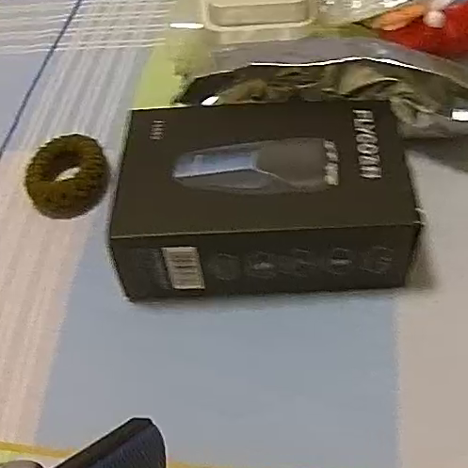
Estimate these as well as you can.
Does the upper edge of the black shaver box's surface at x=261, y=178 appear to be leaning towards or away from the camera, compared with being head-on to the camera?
away from the camera
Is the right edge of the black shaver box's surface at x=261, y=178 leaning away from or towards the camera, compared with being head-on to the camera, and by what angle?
5 degrees towards the camera
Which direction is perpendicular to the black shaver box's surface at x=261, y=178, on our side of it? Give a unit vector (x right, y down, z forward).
[-0.10, -0.62, -0.78]
